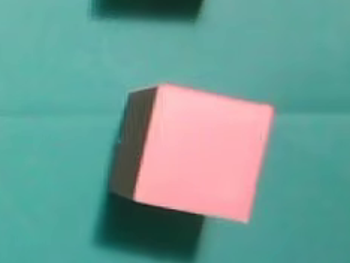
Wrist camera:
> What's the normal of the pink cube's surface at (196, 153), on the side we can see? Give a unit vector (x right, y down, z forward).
[0.27, 0.01, -0.96]
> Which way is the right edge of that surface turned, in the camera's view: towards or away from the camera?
Away
